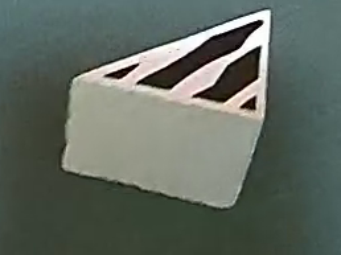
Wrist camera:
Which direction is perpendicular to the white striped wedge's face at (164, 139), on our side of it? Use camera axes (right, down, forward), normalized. (-0.12, 0.68, -0.73)
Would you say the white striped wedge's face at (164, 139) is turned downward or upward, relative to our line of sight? down
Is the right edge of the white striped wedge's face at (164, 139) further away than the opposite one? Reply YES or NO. NO
